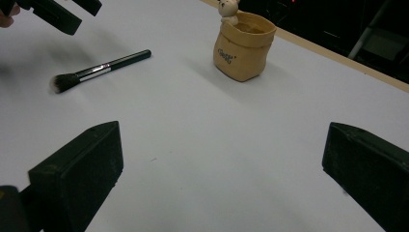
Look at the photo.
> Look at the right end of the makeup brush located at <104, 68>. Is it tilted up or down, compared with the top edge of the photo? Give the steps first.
Ends: right <150, 52>; left <50, 87>
Result: Up.
